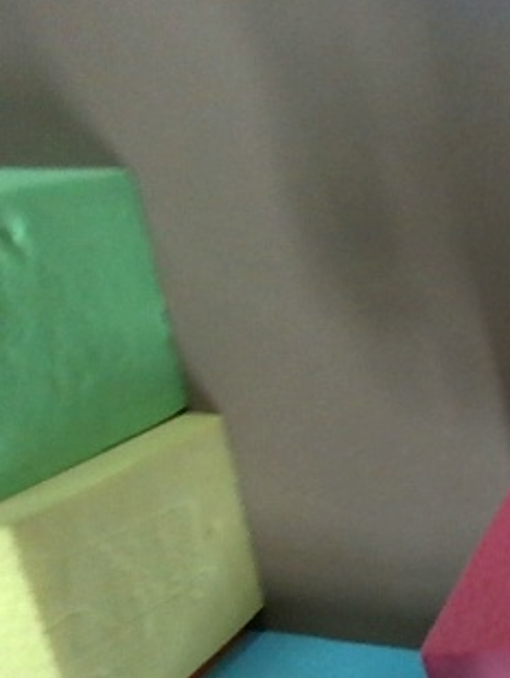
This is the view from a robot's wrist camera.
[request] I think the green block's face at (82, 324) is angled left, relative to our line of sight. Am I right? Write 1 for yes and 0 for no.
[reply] 0
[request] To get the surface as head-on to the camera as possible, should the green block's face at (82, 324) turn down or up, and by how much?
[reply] 0°
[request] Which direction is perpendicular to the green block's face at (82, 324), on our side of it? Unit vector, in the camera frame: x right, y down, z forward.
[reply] x=0.79, y=0.00, z=-0.61
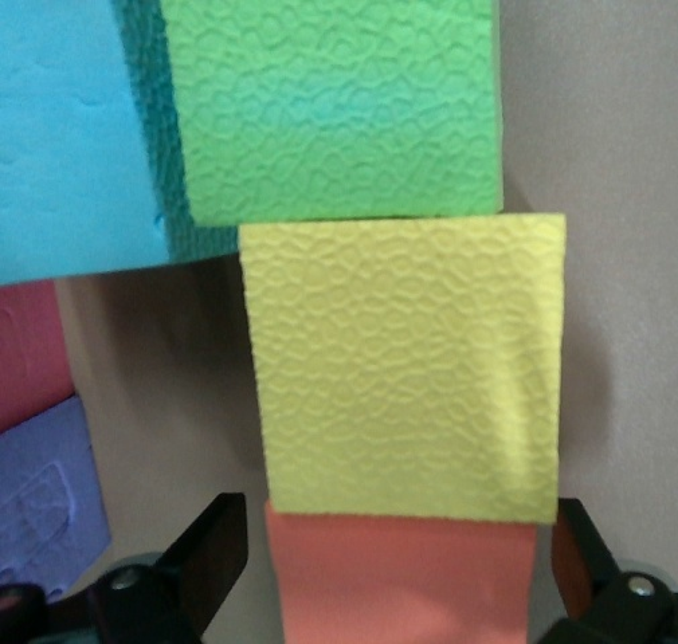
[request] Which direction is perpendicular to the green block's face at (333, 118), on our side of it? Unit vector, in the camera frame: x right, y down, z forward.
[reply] x=-0.29, y=0.20, z=-0.94
